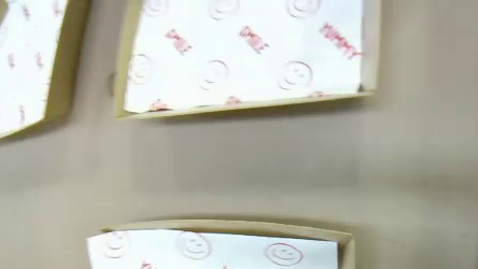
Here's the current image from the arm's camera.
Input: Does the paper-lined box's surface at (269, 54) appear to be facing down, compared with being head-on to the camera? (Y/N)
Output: N
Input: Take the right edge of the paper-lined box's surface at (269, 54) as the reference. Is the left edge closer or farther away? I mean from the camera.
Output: farther away
